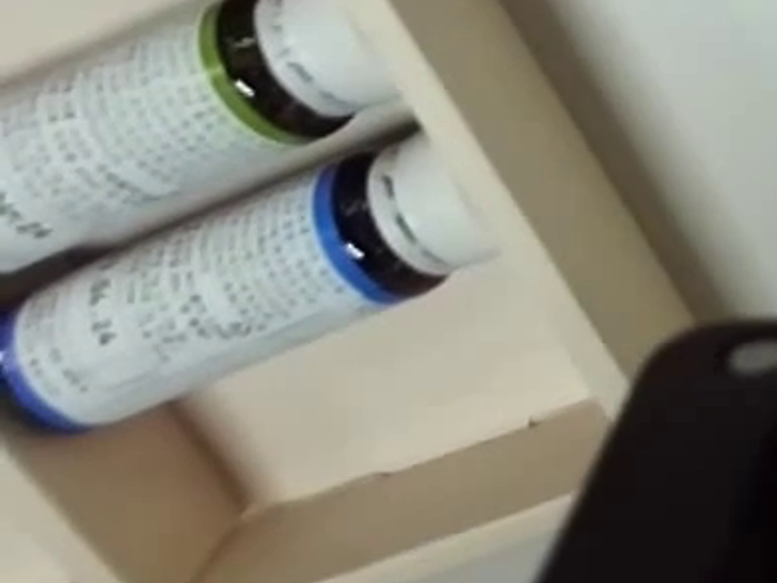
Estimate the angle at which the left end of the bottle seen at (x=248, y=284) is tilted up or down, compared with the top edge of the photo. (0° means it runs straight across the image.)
down by 25 deg
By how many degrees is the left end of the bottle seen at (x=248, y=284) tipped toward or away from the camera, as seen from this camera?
away from the camera by 39 deg
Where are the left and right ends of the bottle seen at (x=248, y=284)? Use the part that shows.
(x=0, y=401) and (x=459, y=184)
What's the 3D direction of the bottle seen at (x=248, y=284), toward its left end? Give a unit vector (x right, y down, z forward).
x=-0.73, y=0.37, z=0.58
